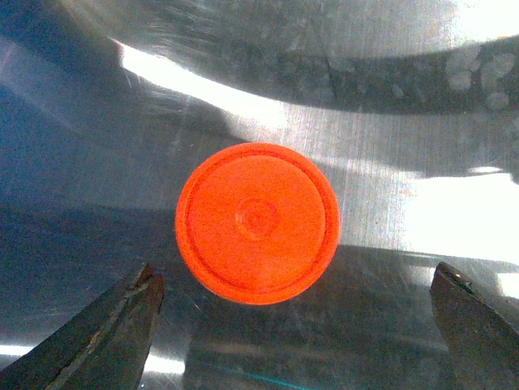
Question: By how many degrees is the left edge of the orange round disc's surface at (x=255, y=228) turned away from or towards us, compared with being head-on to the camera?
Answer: Away by 3 degrees

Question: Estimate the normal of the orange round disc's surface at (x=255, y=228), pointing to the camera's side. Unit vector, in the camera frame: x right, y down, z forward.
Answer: [-0.05, -0.07, -1.00]

